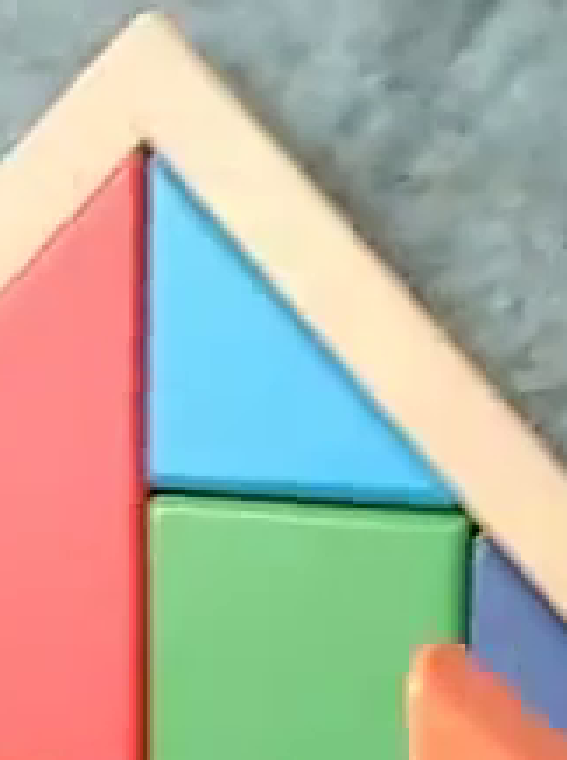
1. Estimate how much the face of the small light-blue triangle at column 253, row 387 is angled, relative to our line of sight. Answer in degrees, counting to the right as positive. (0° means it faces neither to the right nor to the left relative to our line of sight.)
-22
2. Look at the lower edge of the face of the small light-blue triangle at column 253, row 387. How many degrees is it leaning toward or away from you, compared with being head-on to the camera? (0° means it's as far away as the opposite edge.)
toward by 7 degrees
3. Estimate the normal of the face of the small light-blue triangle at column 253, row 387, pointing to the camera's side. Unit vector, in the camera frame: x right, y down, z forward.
x=-0.36, y=-0.11, z=-0.93
